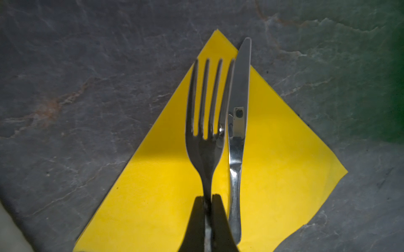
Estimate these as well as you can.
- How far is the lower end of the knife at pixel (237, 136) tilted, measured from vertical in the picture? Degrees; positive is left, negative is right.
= 3
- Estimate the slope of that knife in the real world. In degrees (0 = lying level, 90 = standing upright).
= 0 deg
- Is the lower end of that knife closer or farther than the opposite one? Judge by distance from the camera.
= Farther
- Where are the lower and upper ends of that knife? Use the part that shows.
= (232, 243) and (242, 37)
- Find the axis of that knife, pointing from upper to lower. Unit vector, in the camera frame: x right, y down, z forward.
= [0.03, 0.94, 0.33]
